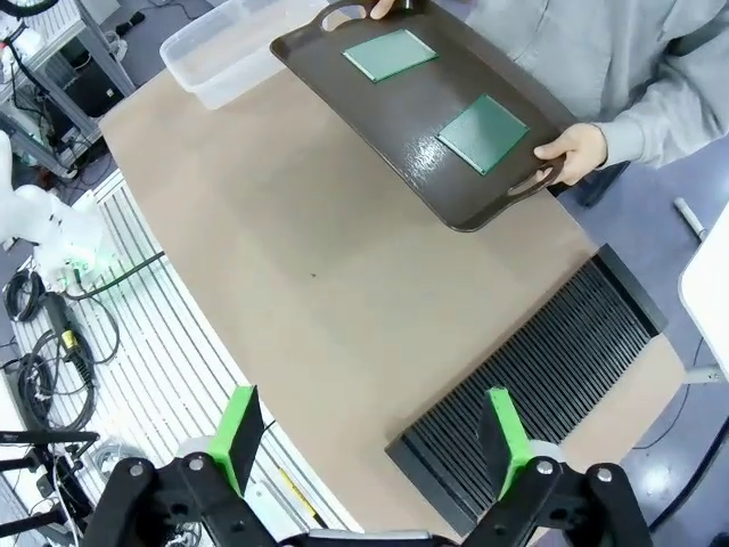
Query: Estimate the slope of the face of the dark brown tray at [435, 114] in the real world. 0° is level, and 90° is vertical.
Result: 7 deg
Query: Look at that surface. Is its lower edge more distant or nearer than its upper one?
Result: nearer
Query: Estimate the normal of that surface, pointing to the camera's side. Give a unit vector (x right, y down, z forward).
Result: (0.06, -0.30, -0.95)
